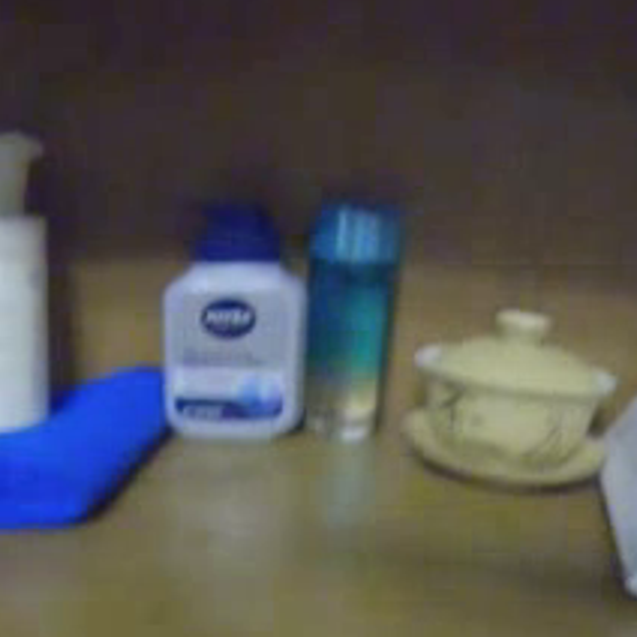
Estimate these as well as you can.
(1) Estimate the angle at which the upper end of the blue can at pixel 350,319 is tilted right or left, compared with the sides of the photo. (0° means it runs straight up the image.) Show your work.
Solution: Ends: upper 359,203; lower 342,439
Result: right by 4 degrees
